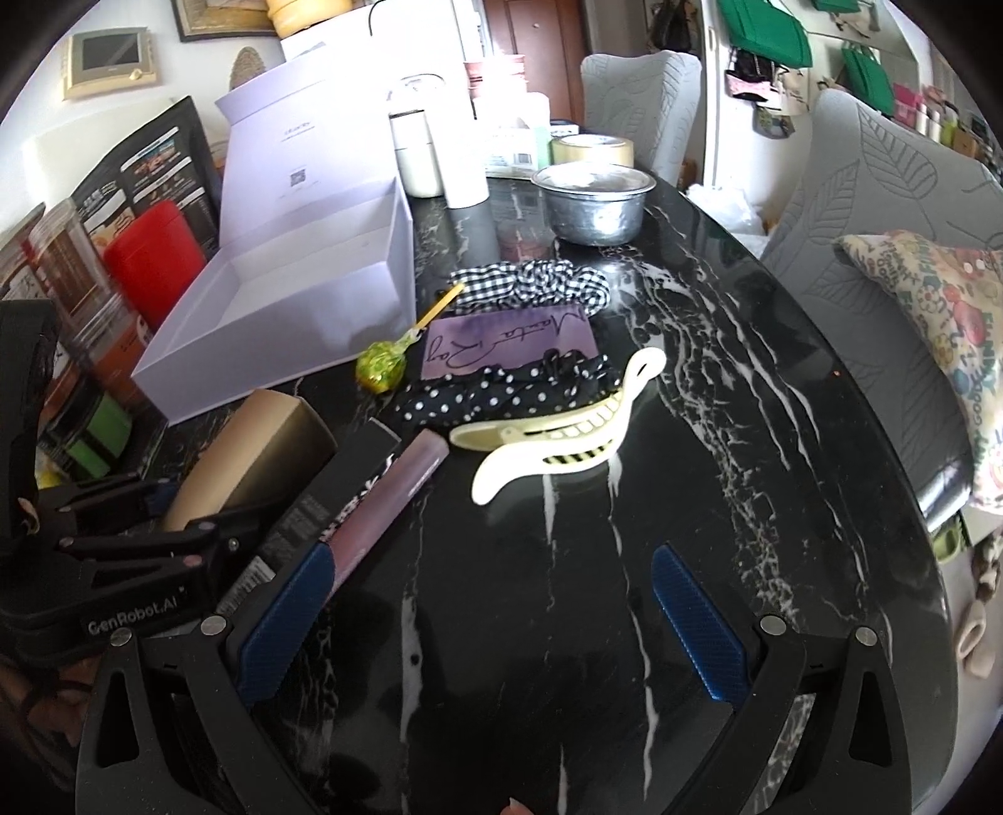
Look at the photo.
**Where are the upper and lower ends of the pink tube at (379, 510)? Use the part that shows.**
(440, 435) and (320, 586)

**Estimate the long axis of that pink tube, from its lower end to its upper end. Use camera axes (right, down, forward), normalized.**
(0.49, -0.65, 0.57)

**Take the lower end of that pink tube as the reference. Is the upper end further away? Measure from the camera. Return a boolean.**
true

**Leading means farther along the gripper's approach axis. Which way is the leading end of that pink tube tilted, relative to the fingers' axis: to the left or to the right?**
right

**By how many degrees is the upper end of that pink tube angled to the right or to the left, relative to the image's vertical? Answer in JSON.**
{"direction": "right", "degrees": 39}

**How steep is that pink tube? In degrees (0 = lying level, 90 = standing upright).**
5°

